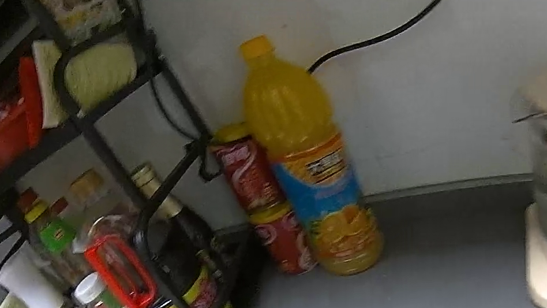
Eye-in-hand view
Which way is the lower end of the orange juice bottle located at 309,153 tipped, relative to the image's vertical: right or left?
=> Right.
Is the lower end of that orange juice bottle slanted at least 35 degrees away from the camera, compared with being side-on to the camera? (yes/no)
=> No.
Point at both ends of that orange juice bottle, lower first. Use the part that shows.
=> 357,273 and 255,37
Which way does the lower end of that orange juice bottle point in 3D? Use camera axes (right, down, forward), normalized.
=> x=0.40, y=0.88, z=0.27
